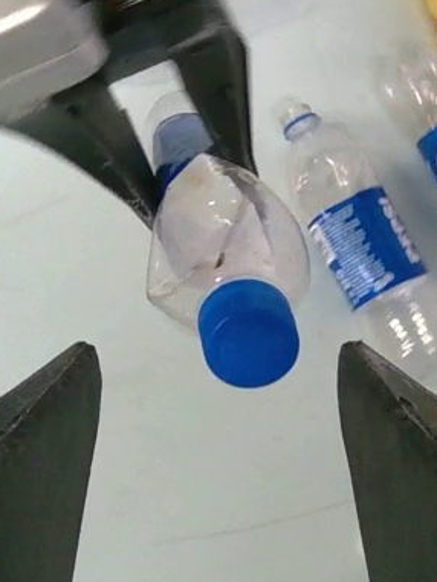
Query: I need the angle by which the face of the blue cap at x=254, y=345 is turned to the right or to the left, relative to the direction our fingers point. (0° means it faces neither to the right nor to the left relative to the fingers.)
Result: 6 degrees to the right
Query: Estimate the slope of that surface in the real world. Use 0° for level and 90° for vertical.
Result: 39 degrees
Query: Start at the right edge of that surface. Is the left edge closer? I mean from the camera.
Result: yes
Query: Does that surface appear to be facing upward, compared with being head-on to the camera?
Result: no
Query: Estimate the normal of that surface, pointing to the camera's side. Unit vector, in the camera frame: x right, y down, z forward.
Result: [0.08, 0.34, -0.94]
